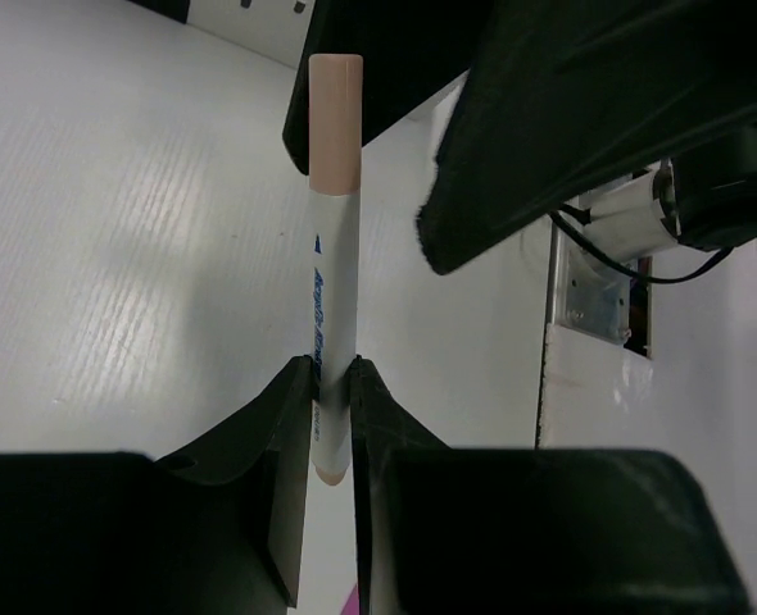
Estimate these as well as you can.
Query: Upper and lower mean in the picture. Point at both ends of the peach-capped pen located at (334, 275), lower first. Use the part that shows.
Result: (329, 484) and (339, 54)
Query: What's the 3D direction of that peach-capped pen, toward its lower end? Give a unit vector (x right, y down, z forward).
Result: x=-0.05, y=0.92, z=0.38
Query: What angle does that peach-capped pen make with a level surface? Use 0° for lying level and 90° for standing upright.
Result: 32 degrees
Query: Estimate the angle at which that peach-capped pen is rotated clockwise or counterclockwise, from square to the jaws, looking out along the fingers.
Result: clockwise by 3 degrees
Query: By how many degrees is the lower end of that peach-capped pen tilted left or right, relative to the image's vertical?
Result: left by 1 degree
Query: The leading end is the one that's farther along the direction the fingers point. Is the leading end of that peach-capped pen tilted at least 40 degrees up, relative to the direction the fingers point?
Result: yep
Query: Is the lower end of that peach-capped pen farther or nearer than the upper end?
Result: farther
